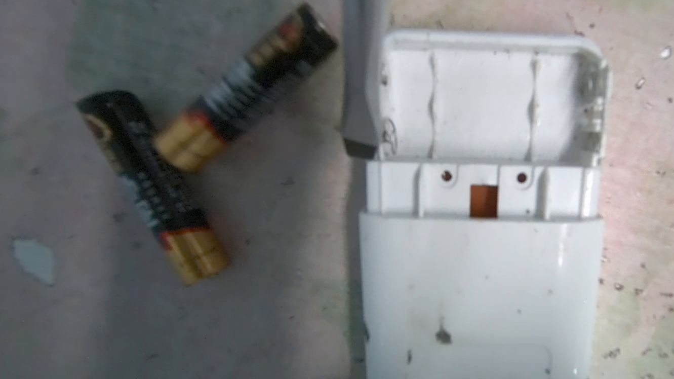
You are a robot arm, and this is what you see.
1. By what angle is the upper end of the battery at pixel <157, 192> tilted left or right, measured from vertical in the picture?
30° left
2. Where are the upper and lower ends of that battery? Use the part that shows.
<98, 93> and <207, 277>
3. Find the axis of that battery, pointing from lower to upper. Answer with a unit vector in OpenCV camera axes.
[-0.45, -0.89, 0.05]
